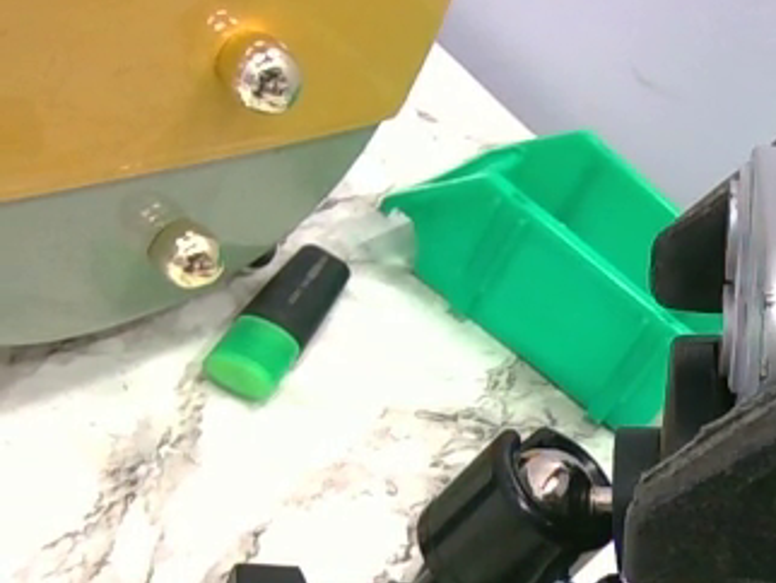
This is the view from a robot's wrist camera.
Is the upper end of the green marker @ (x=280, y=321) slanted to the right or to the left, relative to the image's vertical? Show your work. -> Ends: upper (x=332, y=254); lower (x=228, y=390)
Result: Right.
